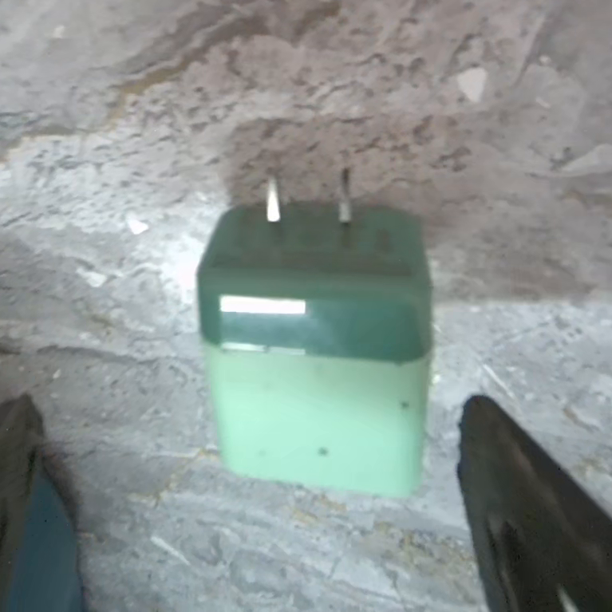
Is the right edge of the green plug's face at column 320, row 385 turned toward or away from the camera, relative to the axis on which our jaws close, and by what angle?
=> Toward the camera by 11°
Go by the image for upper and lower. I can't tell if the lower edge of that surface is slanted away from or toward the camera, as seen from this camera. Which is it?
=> Away from the camera
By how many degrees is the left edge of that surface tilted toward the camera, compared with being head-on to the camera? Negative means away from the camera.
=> -8
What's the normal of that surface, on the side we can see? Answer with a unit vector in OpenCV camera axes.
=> (-0.12, 0.60, -0.79)
